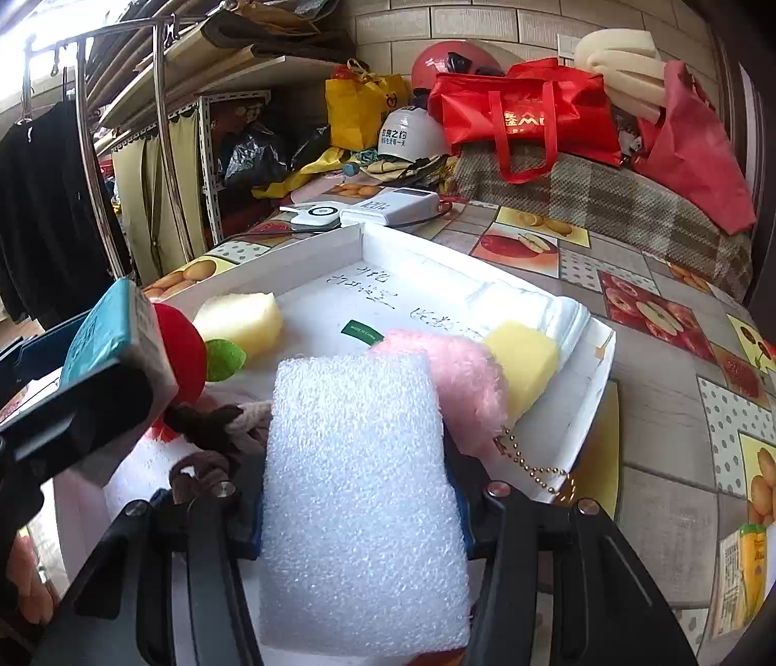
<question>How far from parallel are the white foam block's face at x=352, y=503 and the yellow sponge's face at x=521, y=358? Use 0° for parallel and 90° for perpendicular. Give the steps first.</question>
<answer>Normal (right, down, forward): (0.02, -0.75, -0.66)
Other normal: (0.02, -0.78, -0.62)
Result: 3 degrees.</answer>
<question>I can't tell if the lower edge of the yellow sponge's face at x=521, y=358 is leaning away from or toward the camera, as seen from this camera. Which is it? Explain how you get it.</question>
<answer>Normal (right, down, forward): (0.02, -0.78, -0.62)
Result: Toward the camera.</answer>
